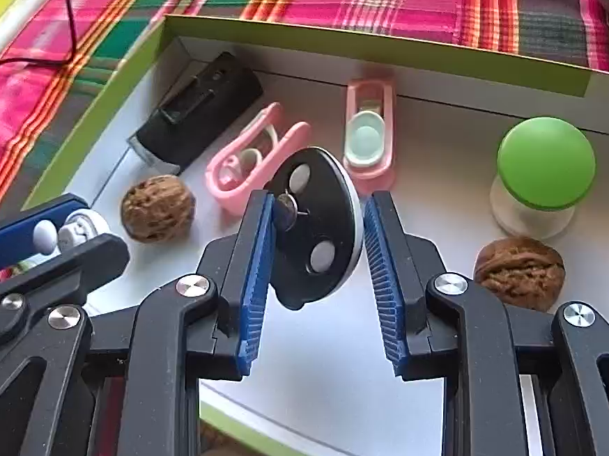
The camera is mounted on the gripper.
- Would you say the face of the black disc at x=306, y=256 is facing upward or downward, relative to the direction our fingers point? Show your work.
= Normal (right, down, forward): [-0.54, 0.17, -0.82]
Fingers: [0.02, -0.54, 0.84]
Result: Up.
